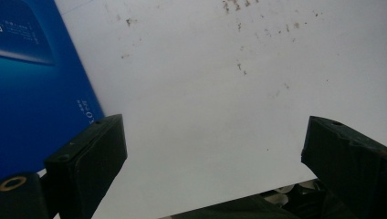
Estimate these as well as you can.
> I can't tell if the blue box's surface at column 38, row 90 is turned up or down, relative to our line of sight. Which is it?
Up
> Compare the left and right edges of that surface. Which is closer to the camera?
The left edge
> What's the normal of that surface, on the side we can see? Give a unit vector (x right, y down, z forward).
(0.93, -0.32, -0.17)
